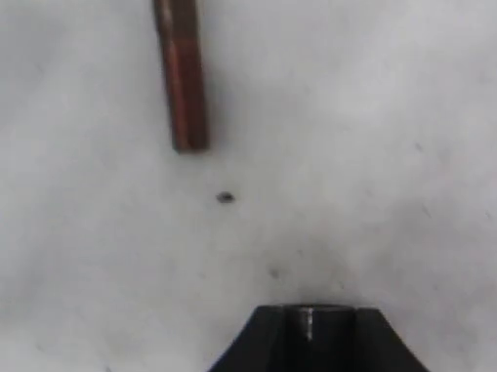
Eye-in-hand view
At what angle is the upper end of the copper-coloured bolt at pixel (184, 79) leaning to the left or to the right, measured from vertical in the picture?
7 deg to the left.
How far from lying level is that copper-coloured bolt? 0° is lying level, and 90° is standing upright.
0 deg.
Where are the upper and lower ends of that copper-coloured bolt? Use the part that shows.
(174, 0) and (193, 151)
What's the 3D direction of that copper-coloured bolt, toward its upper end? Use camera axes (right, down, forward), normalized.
(-0.10, -0.99, -0.14)
